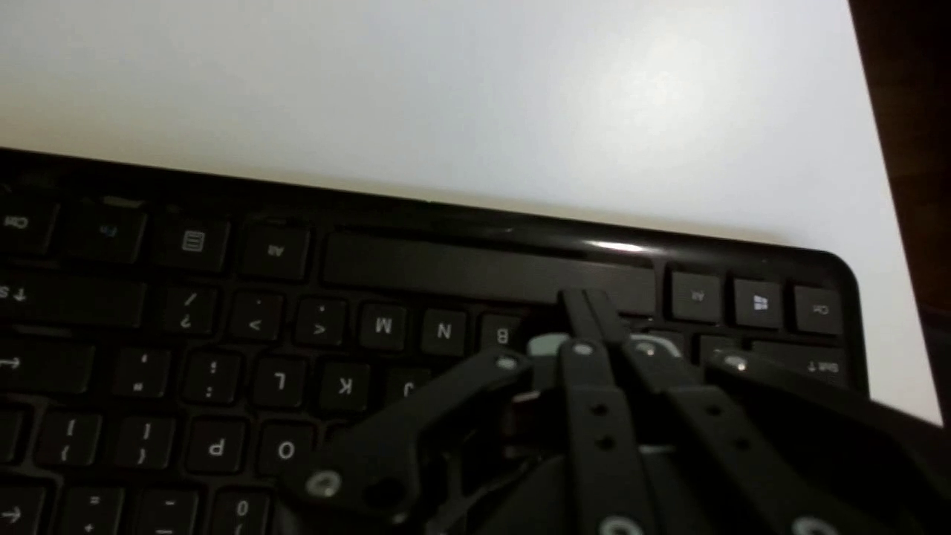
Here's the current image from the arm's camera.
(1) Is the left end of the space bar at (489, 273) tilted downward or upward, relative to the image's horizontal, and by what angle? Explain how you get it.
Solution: Ends: left (323, 261); right (657, 285)
Result: Up by 4°
